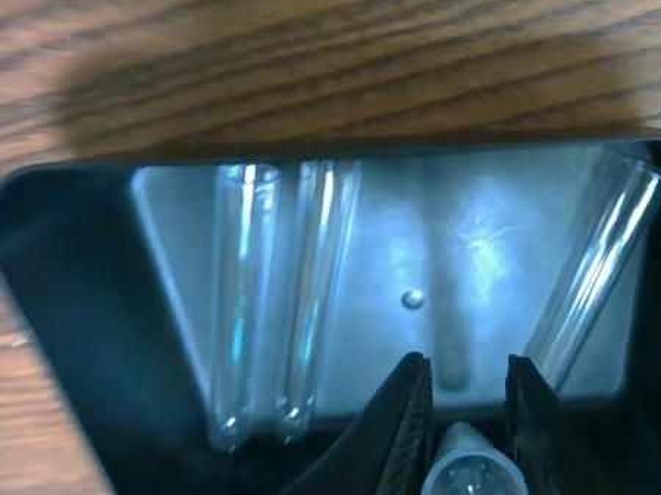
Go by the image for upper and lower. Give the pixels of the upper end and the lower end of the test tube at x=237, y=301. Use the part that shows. x=249, y=162 and x=225, y=450
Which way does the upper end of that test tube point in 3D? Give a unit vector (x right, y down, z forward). x=0.13, y=-0.89, z=-0.44
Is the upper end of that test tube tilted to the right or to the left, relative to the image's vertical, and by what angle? To the right by 5 degrees.
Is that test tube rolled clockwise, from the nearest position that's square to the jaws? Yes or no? Yes.
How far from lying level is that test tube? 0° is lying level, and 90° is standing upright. 1 degree.
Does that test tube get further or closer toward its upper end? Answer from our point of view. Closer.
